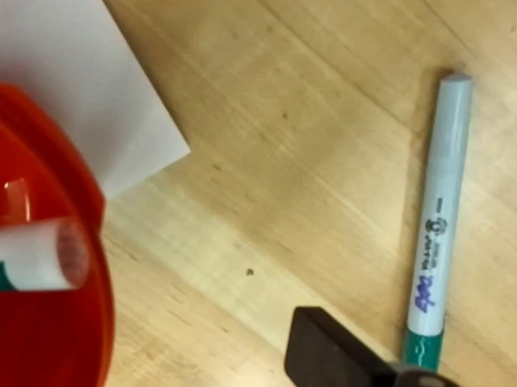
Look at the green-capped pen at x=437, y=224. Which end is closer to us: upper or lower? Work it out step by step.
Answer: Ends: lower x=421, y=368; upper x=455, y=72
Axis, upper to lower (right, down, forward): (0.06, 0.93, 0.37)
Result: upper
